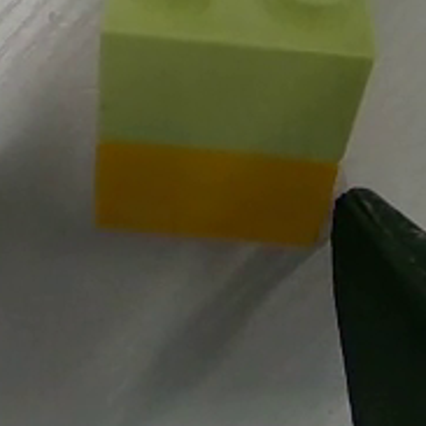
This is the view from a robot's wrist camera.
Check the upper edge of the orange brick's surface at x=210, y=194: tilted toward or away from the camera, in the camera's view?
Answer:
Toward the camera.
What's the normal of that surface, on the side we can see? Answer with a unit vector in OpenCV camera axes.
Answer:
x=-0.09, y=0.76, z=-0.64
